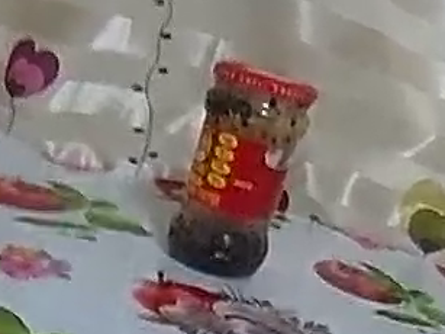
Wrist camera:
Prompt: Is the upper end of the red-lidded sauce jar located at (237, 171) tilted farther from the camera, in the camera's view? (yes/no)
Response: No.

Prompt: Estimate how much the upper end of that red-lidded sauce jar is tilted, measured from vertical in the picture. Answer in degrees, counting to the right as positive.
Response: 15

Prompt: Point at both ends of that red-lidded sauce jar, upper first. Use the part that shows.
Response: (265, 68) and (209, 273)

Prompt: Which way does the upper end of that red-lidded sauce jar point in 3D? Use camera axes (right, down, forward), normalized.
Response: x=0.25, y=-0.94, z=-0.23

